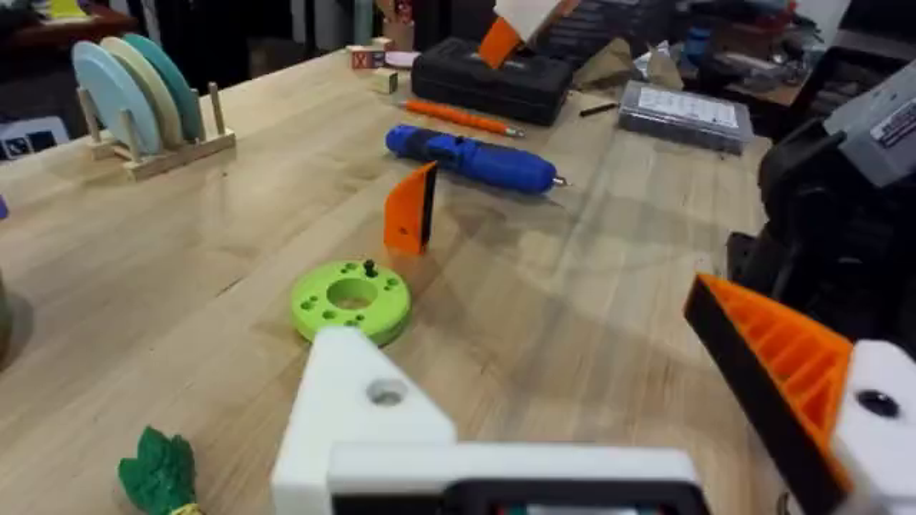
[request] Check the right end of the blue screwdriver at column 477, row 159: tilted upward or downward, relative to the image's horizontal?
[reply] Downward.
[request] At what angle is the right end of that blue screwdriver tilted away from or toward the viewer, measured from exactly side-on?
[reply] Toward the viewer by 19 deg.
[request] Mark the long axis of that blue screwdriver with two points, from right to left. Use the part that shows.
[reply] column 566, row 185 and column 387, row 133
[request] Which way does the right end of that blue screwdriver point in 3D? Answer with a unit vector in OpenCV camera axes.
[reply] (0.90, 0.32, -0.29)
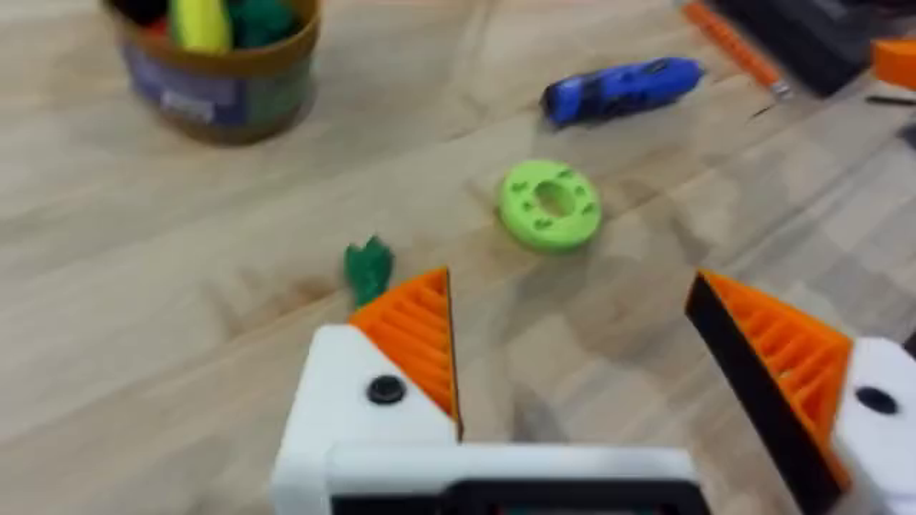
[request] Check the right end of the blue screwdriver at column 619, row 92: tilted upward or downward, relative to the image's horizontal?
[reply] Upward.
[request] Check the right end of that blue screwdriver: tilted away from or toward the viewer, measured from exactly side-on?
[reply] Away from the viewer.
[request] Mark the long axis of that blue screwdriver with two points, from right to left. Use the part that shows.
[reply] column 703, row 73 and column 542, row 109
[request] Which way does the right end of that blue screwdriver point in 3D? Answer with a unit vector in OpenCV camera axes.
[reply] (0.87, -0.29, 0.40)
